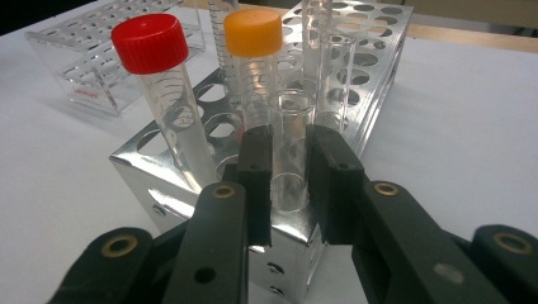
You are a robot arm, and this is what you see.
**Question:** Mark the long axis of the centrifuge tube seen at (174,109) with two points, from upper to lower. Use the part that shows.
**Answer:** (136,17) and (206,188)

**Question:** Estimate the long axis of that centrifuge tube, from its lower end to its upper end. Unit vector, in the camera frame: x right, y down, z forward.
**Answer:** [-0.06, -0.66, -0.75]

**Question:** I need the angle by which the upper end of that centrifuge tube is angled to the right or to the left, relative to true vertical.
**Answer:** Left by 2 degrees.

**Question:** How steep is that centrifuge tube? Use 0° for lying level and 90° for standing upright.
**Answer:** 87 degrees.

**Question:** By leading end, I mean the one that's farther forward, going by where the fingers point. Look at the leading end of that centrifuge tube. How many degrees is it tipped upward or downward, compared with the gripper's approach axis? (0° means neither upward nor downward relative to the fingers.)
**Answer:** Down by 59 degrees.

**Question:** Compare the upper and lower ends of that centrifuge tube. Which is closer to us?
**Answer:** Upper.

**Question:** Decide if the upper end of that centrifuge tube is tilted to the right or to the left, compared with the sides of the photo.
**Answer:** Left.

